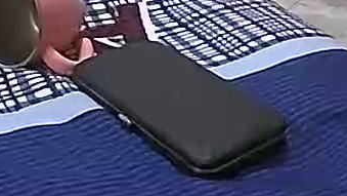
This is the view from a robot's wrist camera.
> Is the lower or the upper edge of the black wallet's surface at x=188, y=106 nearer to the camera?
lower
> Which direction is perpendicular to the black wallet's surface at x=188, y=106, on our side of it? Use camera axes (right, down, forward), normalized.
(0.03, -0.84, -0.55)
